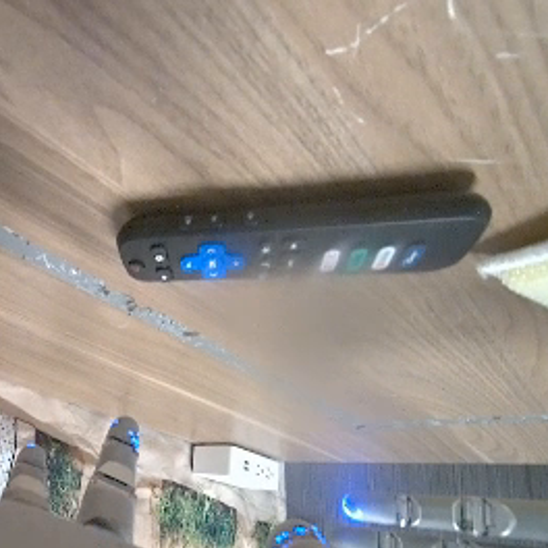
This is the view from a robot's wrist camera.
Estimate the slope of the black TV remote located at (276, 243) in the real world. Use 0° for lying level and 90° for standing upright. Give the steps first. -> Ends: left (119, 254); right (486, 229)
Axis, right to left (right, down, forward): [-1.00, 0.00, 0.00]
Up: [0.01, 0.88, -0.47]
Result: 1 degree.
